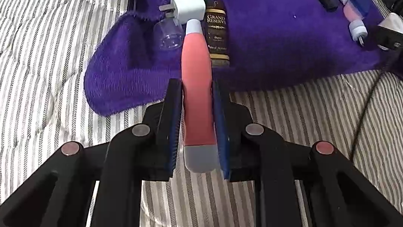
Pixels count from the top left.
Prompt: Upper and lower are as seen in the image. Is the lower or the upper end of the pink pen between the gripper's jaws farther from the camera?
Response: the upper end

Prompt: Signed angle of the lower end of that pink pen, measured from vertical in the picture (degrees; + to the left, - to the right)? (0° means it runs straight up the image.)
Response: -3

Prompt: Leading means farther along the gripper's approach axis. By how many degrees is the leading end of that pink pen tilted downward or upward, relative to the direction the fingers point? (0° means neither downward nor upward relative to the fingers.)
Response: upward by 42 degrees

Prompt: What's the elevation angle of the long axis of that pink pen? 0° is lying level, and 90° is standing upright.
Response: 6 degrees

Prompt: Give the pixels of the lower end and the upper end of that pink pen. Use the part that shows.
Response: (202,172) and (193,19)

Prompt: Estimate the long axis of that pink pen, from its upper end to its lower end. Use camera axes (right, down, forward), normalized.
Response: [0.06, 0.98, -0.18]

